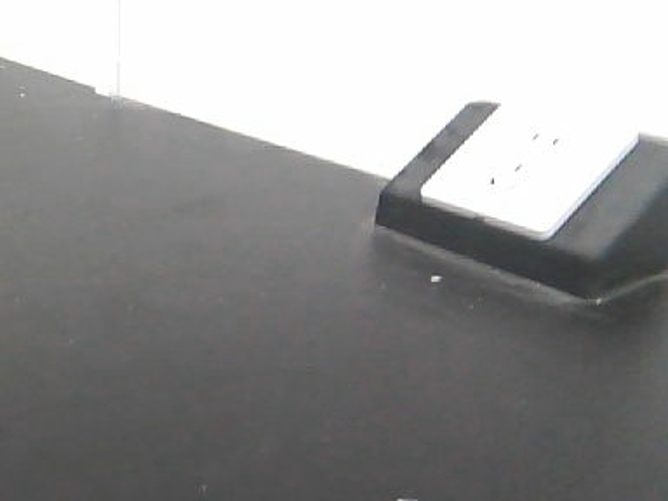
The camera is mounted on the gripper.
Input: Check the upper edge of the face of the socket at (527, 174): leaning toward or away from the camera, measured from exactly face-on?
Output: away
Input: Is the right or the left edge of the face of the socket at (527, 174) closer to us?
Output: right
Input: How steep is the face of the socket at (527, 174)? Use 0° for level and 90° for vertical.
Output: 32 degrees
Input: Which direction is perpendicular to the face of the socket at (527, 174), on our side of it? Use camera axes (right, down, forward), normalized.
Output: (-0.27, -0.68, -0.68)
